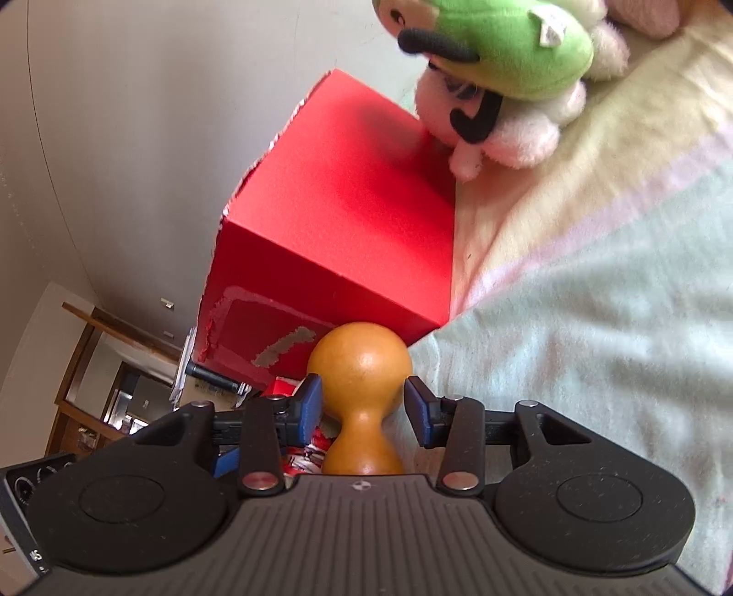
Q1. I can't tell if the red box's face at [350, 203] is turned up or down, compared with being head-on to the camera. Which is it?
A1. up

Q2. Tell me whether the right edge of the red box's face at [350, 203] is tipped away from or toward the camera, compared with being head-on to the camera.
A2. away

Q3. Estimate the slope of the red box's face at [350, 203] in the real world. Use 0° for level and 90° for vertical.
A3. 90 deg

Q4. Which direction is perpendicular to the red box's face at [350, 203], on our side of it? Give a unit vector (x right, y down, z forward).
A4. x=0.50, y=-0.38, z=-0.78

